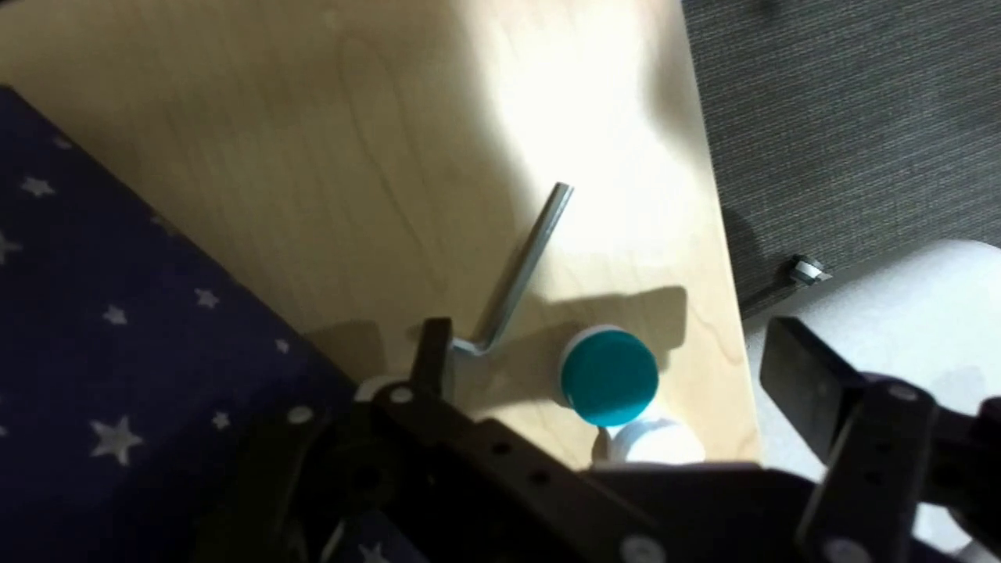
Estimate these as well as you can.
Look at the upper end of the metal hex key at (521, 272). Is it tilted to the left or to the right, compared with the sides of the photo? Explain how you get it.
Ends: upper (566, 184); lower (477, 360)
Result: Right
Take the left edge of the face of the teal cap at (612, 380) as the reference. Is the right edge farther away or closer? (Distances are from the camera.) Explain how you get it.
Normal (right, down, forward): [0.09, 0.20, -0.98]
Result: Farther away
